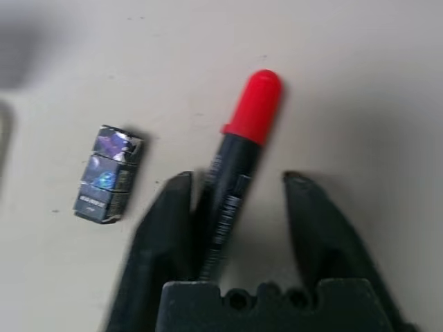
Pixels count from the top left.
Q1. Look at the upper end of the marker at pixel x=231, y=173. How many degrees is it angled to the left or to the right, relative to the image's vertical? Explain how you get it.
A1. Ends: upper x=267, y=69; lower x=195, y=277
Result: 19° right

